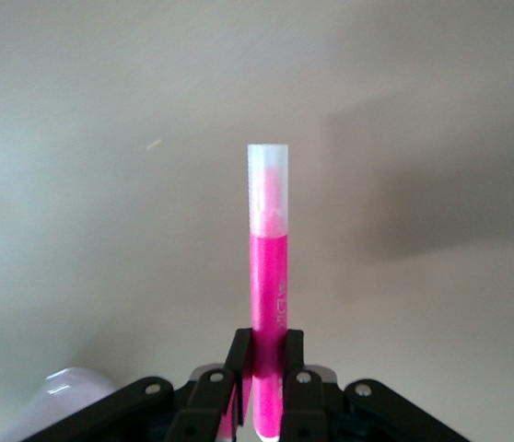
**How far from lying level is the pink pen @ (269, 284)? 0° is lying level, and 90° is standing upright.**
20°.

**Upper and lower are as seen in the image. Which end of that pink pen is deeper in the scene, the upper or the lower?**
The lower end.

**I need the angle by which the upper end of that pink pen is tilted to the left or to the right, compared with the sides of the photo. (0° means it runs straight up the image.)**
To the right by 1°.

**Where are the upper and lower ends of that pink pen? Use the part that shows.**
(270, 144) and (268, 441)

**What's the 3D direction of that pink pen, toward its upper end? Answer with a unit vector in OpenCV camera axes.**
[0.00, -0.98, -0.17]

